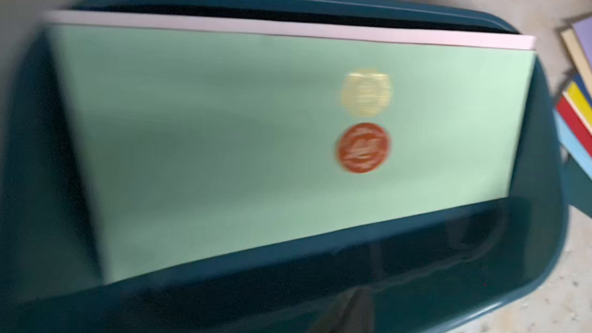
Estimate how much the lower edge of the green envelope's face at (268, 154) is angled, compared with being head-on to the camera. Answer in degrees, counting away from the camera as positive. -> 26
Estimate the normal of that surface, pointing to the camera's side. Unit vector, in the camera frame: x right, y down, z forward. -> x=0.09, y=0.46, z=-0.88
